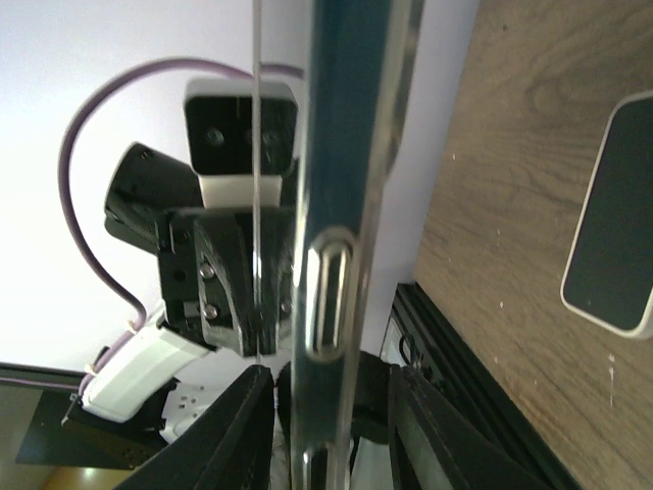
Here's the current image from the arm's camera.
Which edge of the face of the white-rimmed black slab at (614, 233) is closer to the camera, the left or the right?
the right edge
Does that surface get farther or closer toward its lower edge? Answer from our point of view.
closer
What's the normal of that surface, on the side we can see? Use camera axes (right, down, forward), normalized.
[-0.98, -0.16, -0.12]
